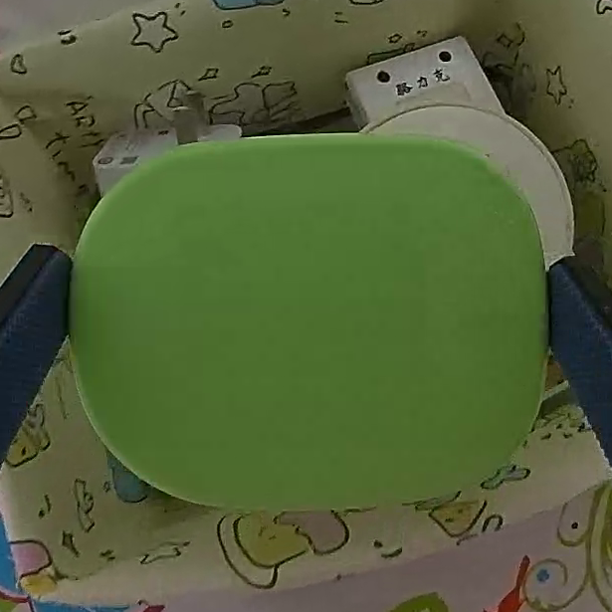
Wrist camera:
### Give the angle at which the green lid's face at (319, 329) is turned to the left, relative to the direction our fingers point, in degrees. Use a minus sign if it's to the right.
1

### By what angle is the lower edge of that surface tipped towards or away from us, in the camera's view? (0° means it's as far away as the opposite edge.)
7° away.

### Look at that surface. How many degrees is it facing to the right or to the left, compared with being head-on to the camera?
1° right.

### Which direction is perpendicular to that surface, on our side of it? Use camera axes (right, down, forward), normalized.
x=0.00, y=0.09, z=-1.00

